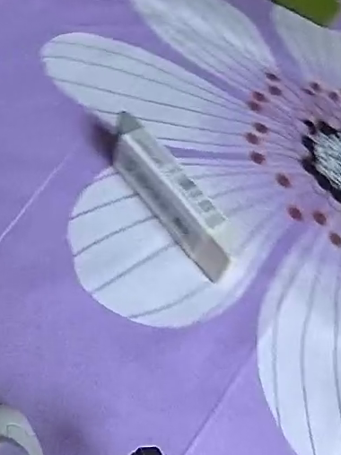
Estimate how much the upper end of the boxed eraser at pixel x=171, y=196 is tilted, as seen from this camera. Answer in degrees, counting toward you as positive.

-20

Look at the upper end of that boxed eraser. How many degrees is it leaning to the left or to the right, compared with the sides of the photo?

to the left by 39°

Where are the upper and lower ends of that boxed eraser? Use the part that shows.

x=108, y=121 and x=230, y=274

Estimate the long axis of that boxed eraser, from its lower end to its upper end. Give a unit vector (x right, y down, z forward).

(-0.58, -0.76, 0.30)

